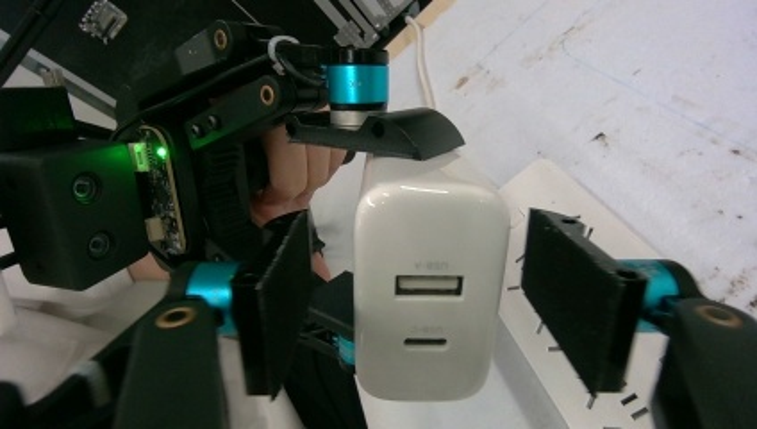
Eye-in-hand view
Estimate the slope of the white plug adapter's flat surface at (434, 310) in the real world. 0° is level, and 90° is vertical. 60 deg
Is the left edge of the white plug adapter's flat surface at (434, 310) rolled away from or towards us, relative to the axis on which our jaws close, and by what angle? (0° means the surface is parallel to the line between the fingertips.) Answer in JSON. {"direction": "none", "degrees": 0}
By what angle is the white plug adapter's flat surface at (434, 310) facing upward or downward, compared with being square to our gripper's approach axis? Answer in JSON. {"direction": "up", "degrees": 2}
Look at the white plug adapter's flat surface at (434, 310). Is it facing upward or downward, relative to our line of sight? down
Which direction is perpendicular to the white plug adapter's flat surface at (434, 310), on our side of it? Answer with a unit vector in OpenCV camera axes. (0.01, 0.28, -0.96)
